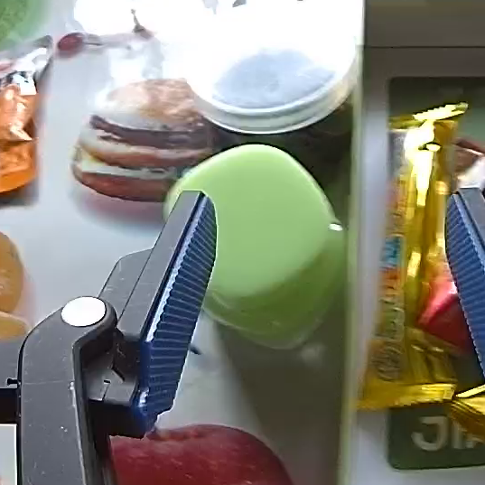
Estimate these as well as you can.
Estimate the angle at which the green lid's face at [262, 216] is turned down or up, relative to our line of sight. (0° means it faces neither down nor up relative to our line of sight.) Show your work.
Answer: Normal (right, down, forward): (-0.12, -0.35, -0.93)
Result: Up by 23°
